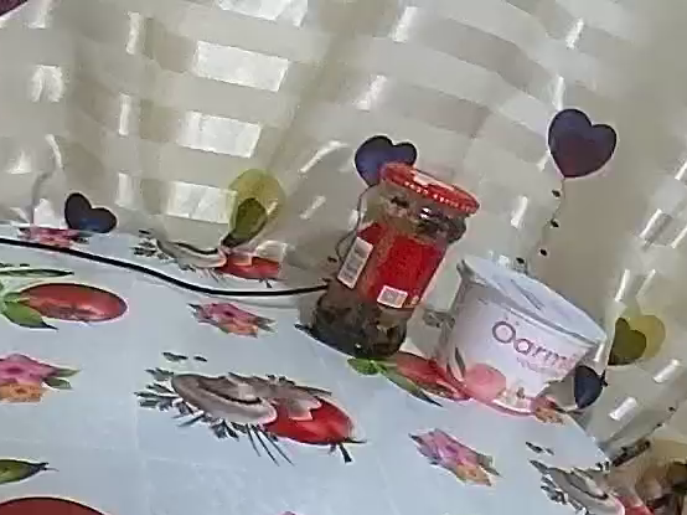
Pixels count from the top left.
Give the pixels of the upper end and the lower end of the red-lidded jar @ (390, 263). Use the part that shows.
(435, 176) and (348, 352)

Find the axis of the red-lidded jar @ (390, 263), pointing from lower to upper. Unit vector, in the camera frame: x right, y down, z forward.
[0.37, -0.90, -0.24]

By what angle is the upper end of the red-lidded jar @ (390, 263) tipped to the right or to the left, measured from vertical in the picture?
26° to the right

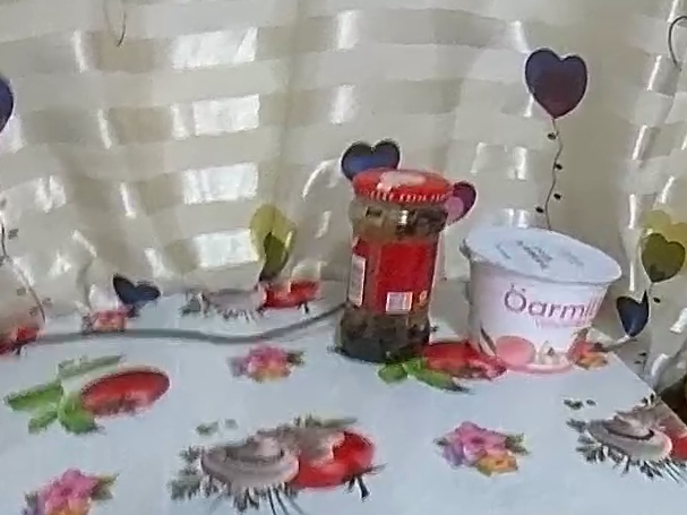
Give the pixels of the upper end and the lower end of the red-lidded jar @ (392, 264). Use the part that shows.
(405, 168) and (382, 361)

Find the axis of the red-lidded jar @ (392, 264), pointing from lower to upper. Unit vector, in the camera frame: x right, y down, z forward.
[0.05, -0.93, -0.35]

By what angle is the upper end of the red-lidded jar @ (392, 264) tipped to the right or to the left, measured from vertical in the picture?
7° to the right

